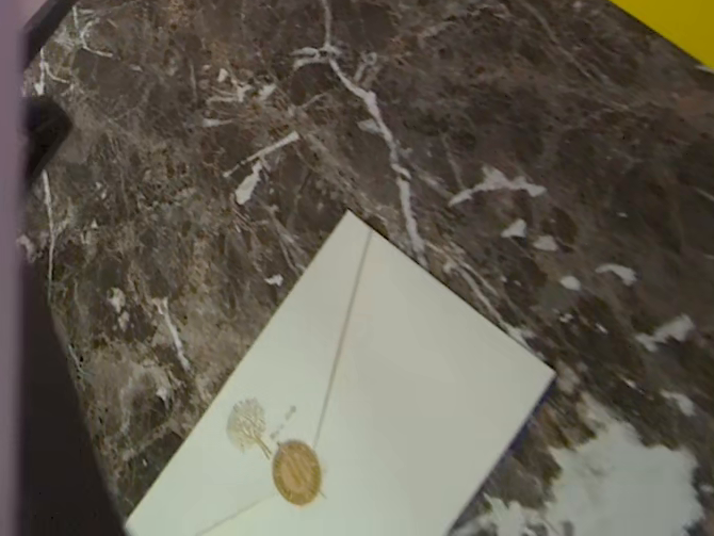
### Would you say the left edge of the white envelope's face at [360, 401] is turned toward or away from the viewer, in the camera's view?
Away from the viewer

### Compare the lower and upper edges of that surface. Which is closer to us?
The lower edge

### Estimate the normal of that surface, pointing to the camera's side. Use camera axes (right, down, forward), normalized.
[-0.38, -0.31, -0.87]

